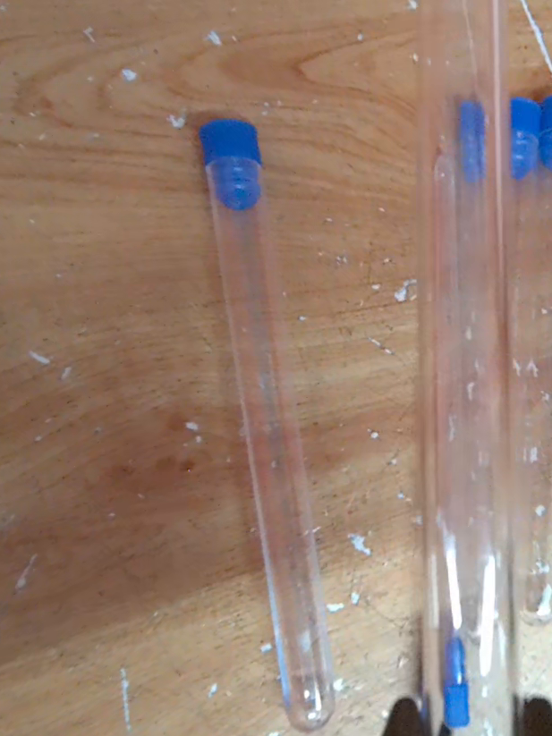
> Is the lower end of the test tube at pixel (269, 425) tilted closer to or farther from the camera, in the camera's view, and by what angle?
4 degrees closer to the camera
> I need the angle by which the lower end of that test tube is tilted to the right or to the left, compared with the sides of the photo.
8 degrees to the right
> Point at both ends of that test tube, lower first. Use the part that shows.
(314, 729) and (226, 120)
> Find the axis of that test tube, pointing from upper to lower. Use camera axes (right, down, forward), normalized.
(0.14, 0.98, -0.14)
